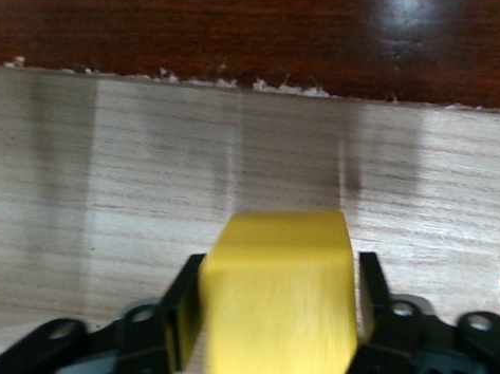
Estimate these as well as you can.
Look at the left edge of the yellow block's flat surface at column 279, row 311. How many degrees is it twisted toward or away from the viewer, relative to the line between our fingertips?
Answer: Toward by 2°.
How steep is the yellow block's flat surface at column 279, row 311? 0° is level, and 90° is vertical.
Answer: 10°.
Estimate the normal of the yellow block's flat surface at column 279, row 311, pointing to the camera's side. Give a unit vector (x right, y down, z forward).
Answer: (-0.11, -0.03, -0.99)
